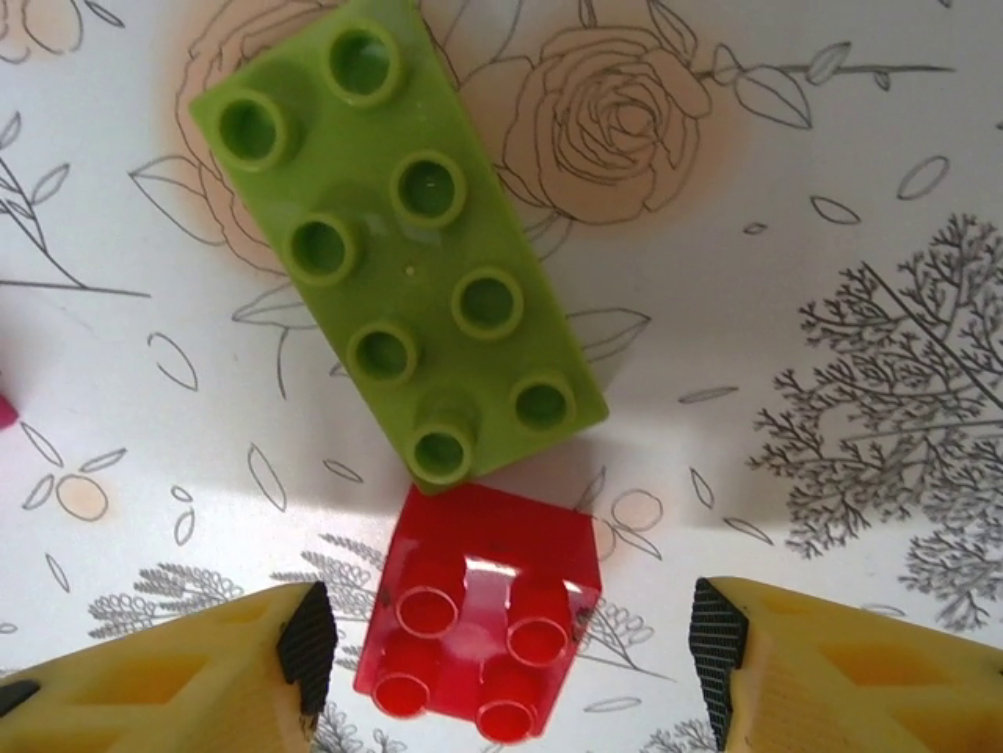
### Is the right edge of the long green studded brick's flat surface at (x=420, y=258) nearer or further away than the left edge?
nearer

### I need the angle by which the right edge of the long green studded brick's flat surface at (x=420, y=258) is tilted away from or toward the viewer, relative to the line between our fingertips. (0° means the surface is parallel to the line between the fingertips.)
4 deg toward

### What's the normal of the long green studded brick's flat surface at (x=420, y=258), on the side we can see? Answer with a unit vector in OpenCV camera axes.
x=-0.08, y=0.34, z=-0.94

